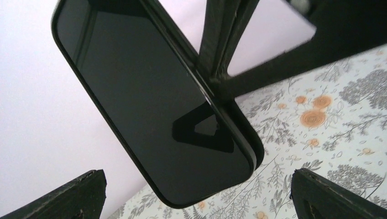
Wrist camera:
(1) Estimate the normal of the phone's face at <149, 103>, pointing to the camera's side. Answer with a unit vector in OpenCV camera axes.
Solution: [-0.44, 0.27, -0.86]
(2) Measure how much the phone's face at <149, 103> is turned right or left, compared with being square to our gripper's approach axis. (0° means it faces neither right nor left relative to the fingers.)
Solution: Left by 25°.
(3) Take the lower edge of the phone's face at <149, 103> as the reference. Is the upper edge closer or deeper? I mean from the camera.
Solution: Closer.
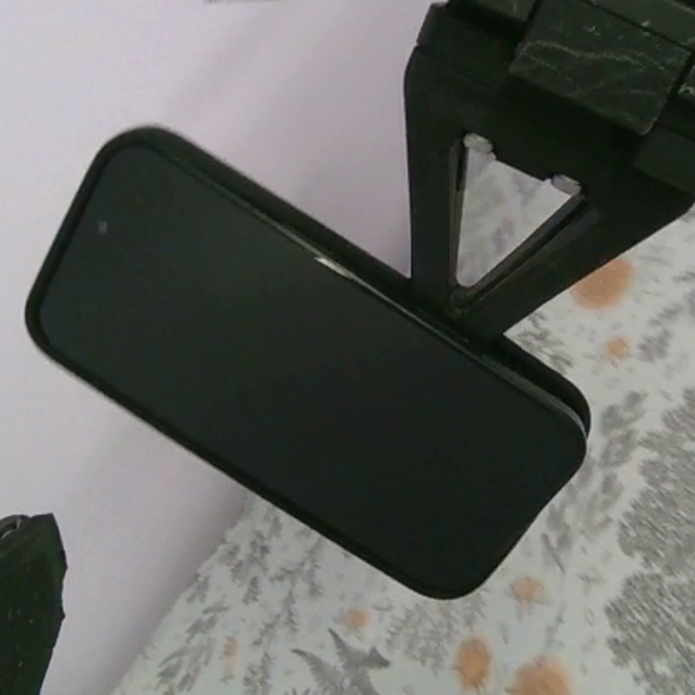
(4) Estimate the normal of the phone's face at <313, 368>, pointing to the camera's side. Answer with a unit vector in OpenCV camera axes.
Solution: [-0.18, 0.38, -0.91]
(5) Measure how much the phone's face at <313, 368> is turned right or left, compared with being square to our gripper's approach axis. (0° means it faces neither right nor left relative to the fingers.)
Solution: Left by 6°.
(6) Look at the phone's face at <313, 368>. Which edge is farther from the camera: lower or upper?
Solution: Lower.
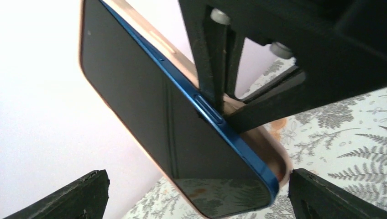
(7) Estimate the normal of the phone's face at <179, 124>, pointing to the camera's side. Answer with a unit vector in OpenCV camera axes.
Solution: [-0.59, 0.47, -0.66]
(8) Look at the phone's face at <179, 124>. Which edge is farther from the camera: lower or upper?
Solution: Lower.
